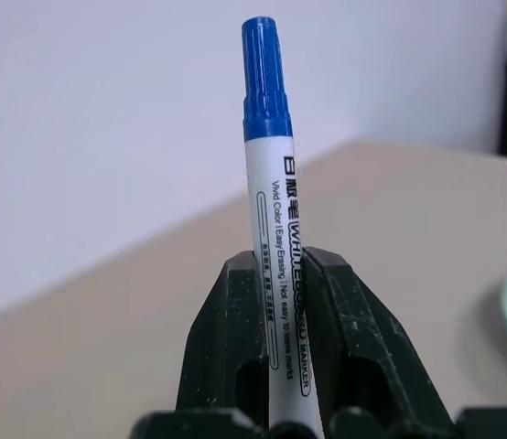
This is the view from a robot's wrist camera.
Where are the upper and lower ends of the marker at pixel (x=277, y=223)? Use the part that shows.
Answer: (x=258, y=17) and (x=295, y=432)
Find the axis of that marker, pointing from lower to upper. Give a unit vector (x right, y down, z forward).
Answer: (-0.09, -1.00, 0.03)
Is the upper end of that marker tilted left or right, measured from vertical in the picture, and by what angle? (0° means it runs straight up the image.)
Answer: 5° left
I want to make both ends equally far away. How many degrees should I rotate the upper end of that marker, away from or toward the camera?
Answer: turn it 1° toward the camera
